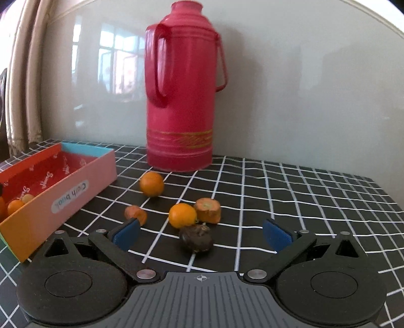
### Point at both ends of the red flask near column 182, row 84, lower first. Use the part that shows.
column 181, row 171 and column 186, row 0

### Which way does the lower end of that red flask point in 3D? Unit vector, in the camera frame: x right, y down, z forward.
(-0.05, 0.91, 0.40)

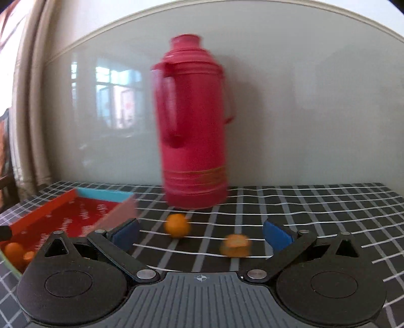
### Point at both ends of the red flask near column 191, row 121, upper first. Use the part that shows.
column 188, row 33 and column 195, row 209

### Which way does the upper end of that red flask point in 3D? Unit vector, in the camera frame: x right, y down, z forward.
(-0.03, -0.96, -0.27)

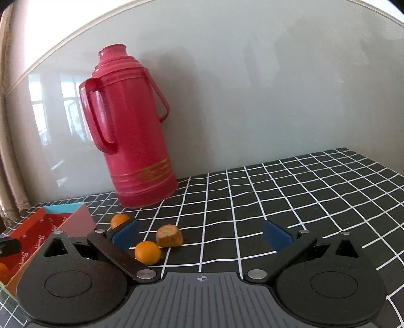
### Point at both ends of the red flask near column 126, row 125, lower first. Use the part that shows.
column 152, row 204 and column 107, row 46

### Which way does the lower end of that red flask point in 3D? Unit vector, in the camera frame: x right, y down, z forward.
(0.22, 0.93, 0.31)

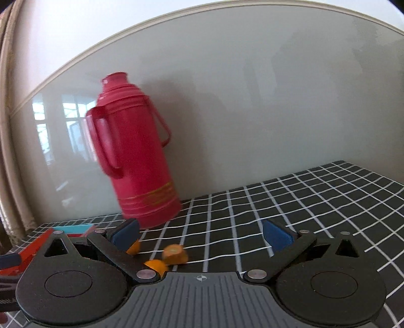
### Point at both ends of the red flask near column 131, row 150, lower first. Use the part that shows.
column 159, row 224 and column 110, row 74

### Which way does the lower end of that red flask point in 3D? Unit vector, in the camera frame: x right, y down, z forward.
(0.27, 0.94, 0.20)

